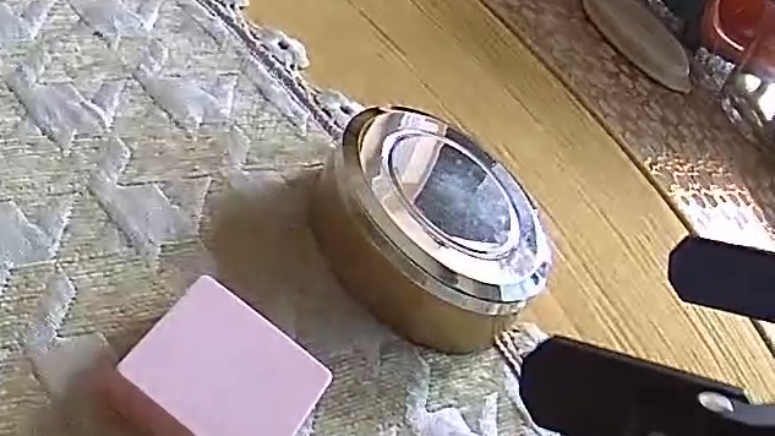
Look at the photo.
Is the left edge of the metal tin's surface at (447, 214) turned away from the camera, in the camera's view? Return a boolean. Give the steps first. Normal (right, down, forward): x=0.46, y=-0.63, z=-0.62
Result: false
